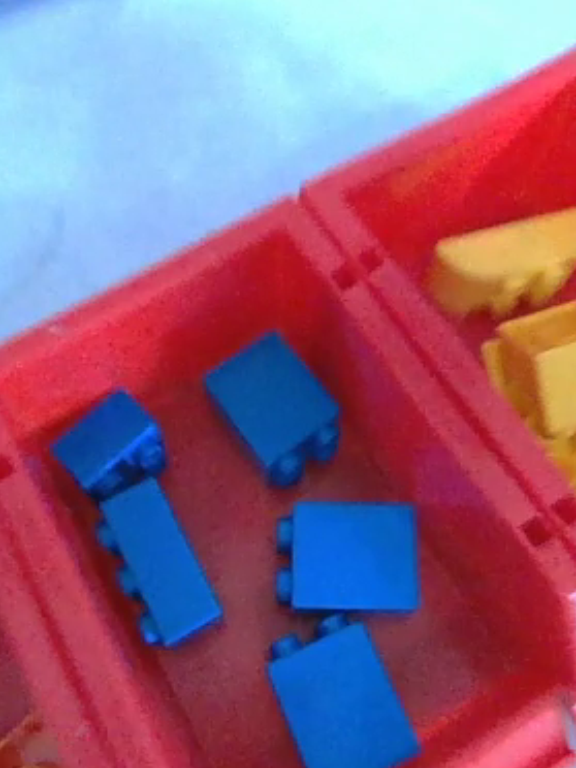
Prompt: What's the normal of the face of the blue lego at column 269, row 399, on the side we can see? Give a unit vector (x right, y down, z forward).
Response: [0.00, -0.34, -0.94]

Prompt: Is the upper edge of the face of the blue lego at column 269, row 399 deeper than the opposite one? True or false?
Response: True

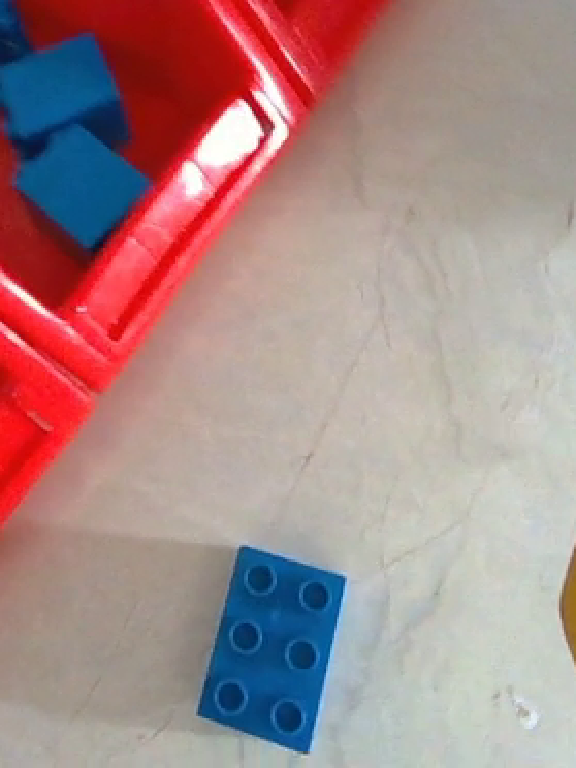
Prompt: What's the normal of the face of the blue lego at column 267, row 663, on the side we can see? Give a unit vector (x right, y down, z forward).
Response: [0.02, -0.24, -0.97]

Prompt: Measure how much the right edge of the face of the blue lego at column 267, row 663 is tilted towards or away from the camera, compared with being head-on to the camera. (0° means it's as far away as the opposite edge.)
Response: 0°

